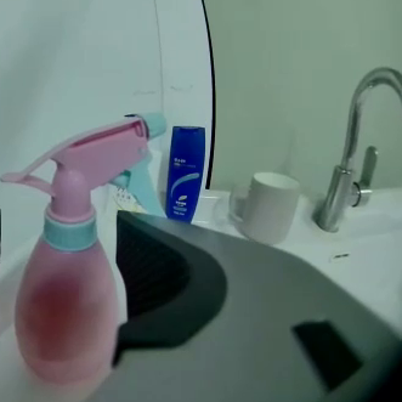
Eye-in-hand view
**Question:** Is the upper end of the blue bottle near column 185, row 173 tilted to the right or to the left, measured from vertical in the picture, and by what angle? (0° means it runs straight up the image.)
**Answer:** 7 degrees right

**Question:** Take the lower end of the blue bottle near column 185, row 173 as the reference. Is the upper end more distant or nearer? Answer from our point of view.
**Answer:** nearer

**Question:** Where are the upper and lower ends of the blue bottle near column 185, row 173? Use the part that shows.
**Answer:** column 189, row 126 and column 178, row 221

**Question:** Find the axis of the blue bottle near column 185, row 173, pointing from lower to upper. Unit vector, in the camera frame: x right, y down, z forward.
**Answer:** [0.17, -0.89, -0.42]

